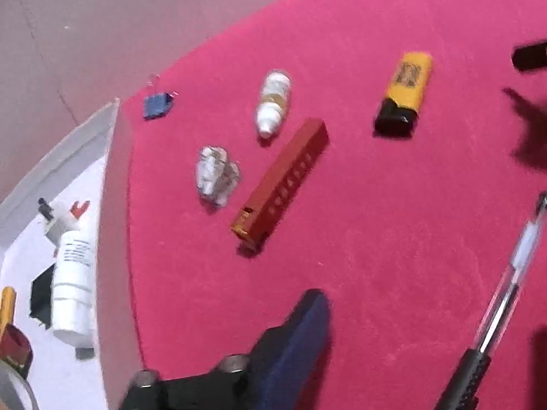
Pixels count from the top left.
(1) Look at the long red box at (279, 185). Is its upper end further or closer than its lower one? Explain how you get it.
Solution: Ends: upper (323, 121); lower (239, 251)
Axis, lower to upper (right, down, forward): [0.50, -0.78, 0.37]
Result: further
